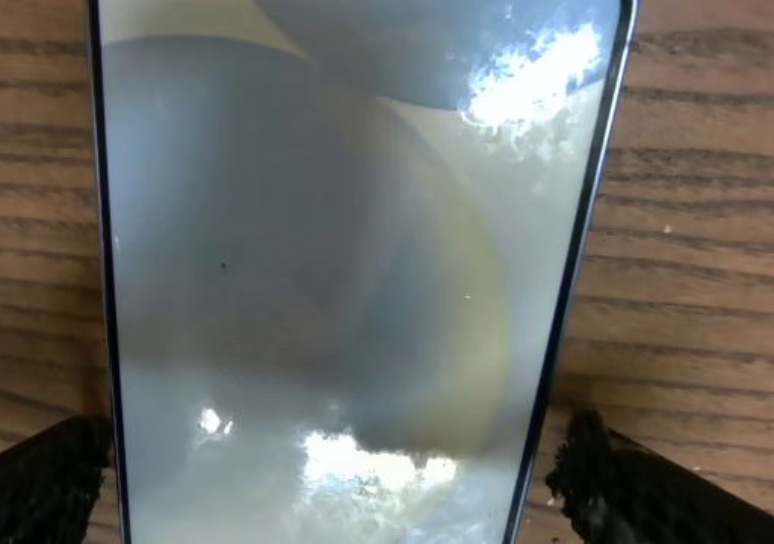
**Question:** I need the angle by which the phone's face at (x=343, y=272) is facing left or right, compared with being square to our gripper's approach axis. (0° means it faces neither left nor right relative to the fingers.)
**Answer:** 0 degrees.

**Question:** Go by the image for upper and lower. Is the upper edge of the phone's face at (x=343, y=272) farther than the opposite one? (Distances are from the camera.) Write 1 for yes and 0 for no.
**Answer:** 0

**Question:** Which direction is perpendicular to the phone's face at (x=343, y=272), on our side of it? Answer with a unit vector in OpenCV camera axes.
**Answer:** x=0.08, y=0.27, z=-0.96

